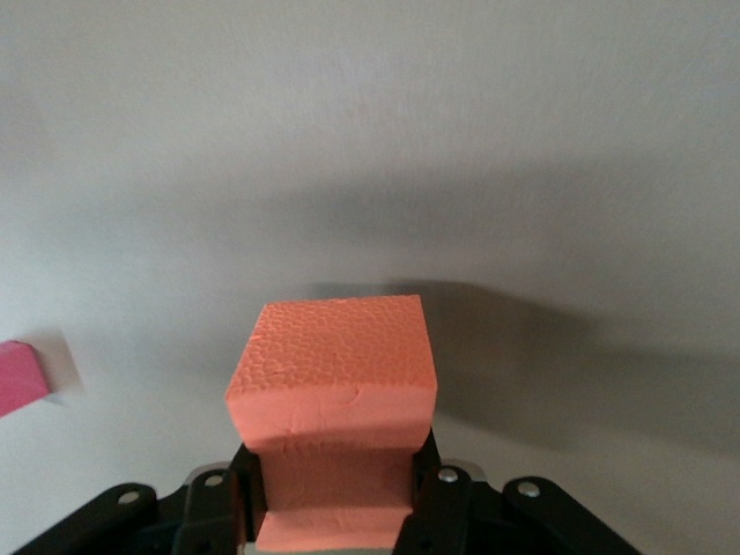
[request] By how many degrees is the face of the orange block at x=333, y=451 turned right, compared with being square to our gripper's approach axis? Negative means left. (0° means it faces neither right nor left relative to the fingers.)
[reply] 2
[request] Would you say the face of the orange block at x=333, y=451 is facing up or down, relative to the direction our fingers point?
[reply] Down.
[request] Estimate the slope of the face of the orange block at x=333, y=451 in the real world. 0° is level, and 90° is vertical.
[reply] 30°.
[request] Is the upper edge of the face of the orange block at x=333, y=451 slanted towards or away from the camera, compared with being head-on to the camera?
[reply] Towards the camera.
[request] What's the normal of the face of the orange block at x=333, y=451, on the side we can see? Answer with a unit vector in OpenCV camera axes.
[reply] [0.04, 0.40, -0.91]
